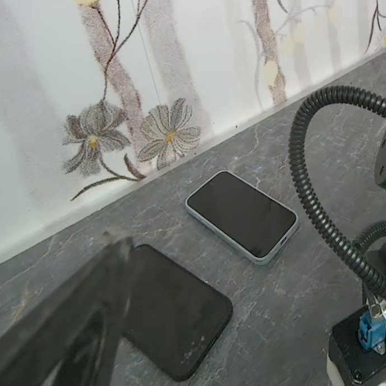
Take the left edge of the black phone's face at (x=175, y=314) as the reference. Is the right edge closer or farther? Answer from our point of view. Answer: closer
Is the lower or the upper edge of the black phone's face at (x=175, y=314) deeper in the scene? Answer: the upper edge
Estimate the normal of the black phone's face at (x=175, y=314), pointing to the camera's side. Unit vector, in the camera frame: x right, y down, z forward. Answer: x=-0.23, y=-0.70, z=-0.67
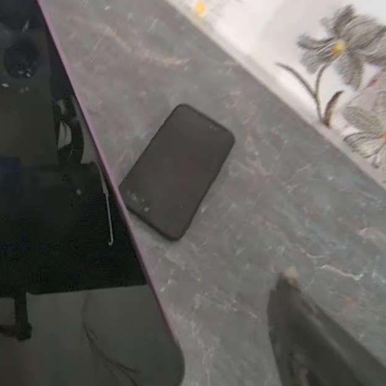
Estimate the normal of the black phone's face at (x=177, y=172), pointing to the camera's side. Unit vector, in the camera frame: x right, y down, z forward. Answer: x=0.32, y=-0.48, z=-0.82
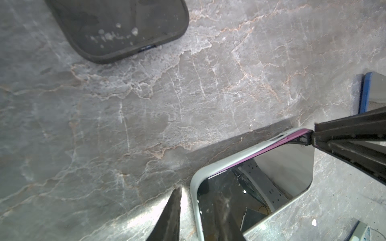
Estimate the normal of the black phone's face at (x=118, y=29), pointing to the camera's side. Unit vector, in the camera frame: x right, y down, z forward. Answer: x=0.36, y=0.07, z=-0.93
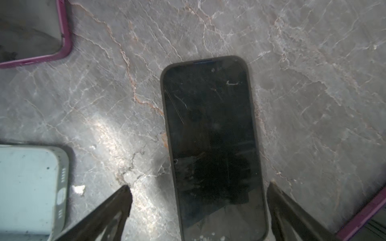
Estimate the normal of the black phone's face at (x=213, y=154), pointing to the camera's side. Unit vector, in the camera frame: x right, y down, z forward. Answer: x=-0.01, y=0.02, z=-1.00
